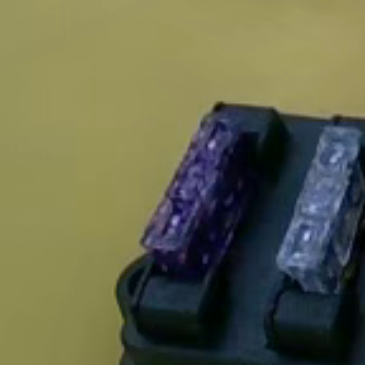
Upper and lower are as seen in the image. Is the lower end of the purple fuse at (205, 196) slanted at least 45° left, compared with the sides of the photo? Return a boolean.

False

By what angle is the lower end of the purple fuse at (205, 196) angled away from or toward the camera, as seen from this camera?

Toward the camera by 27°.

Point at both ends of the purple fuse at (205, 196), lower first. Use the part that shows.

(171, 276) and (238, 119)

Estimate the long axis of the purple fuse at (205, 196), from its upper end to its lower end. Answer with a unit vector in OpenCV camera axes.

x=-0.33, y=0.83, z=-0.45

